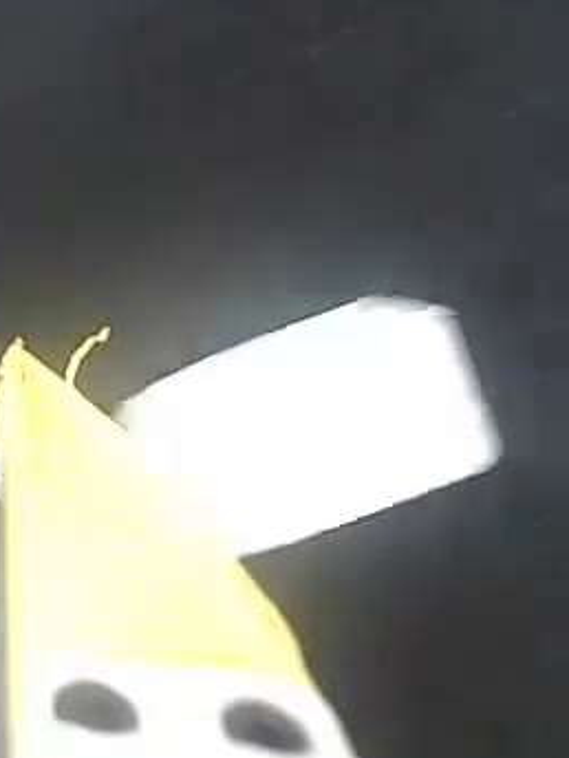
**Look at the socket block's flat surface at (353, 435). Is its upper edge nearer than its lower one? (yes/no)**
Yes

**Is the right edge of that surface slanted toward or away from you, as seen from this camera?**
Away from me

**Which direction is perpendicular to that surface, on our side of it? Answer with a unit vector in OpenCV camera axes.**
[0.32, 0.10, -0.94]

